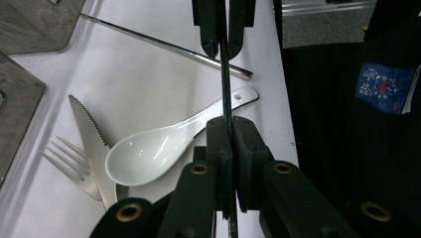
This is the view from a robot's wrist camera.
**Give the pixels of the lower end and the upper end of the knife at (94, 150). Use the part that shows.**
(114, 206) and (75, 94)

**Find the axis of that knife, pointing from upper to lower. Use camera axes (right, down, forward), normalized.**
[0.49, 0.79, -0.37]

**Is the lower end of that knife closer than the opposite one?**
yes

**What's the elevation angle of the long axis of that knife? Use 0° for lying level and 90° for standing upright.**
4°

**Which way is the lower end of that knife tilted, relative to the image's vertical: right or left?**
right

